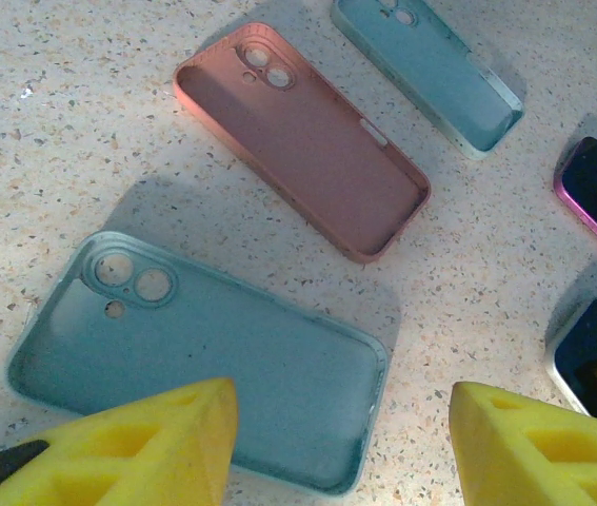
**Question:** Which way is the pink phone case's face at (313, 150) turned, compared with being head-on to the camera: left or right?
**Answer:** Right

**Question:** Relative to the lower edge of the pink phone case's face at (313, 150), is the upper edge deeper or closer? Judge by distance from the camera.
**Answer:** Deeper

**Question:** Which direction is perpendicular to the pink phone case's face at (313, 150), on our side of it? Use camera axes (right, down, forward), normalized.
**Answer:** (0.25, -0.32, -0.92)

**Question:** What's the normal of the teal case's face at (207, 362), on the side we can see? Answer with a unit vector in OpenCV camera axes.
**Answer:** (0.24, -0.33, -0.91)

